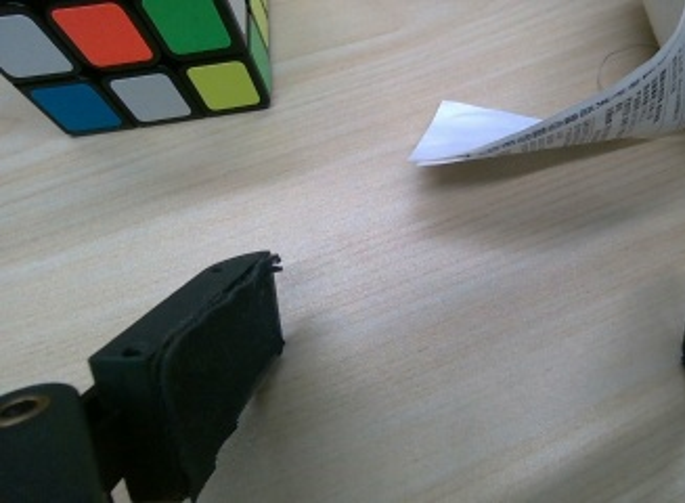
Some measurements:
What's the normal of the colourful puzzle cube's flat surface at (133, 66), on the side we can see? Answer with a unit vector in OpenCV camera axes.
[0.09, 0.88, -0.47]
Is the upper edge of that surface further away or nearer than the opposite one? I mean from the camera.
Nearer.
